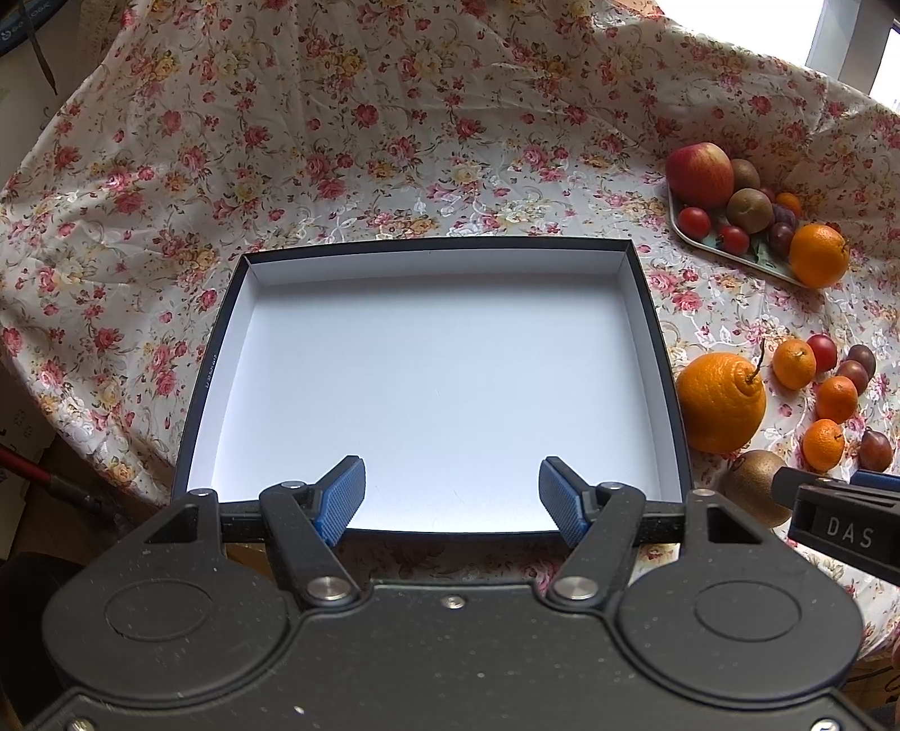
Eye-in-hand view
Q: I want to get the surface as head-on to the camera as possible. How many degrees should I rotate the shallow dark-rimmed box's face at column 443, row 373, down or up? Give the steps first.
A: Normal (right, down, forward): [-0.07, -0.48, -0.88]
Result: Turn it 28° down
